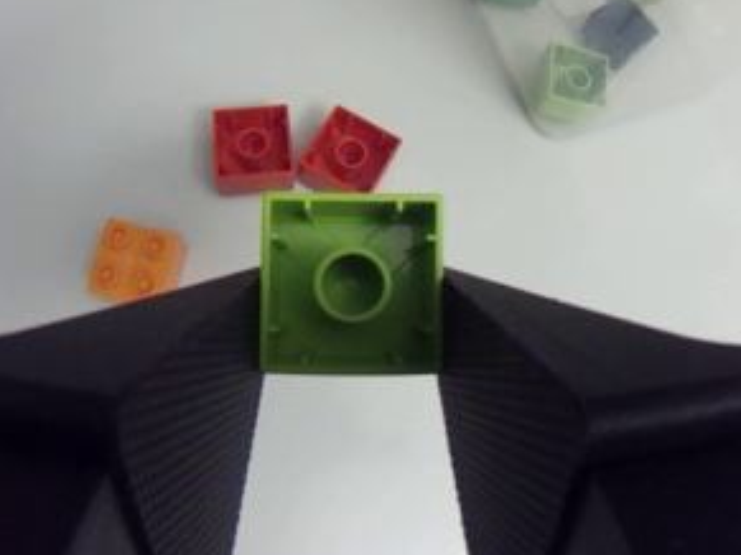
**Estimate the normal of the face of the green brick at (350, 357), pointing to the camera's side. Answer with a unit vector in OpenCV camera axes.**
(0.03, 0.01, -1.00)

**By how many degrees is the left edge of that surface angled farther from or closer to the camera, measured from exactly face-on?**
0°

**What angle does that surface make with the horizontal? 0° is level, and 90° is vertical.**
14°

